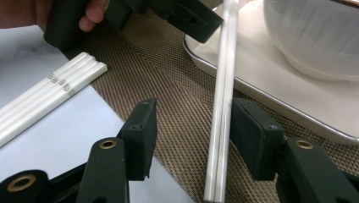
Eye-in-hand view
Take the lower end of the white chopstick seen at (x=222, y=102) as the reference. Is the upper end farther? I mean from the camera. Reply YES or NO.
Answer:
YES
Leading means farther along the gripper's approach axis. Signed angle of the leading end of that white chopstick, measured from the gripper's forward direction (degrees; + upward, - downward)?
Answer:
49
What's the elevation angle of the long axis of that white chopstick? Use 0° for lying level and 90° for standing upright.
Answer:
9°
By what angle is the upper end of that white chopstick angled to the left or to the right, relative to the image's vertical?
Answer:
5° right
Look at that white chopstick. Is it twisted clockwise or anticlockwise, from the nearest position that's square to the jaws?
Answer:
clockwise
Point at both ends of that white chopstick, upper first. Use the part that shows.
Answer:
(x=231, y=0) and (x=213, y=202)
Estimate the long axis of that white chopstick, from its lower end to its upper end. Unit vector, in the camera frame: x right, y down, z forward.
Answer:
(0.17, -0.91, 0.38)
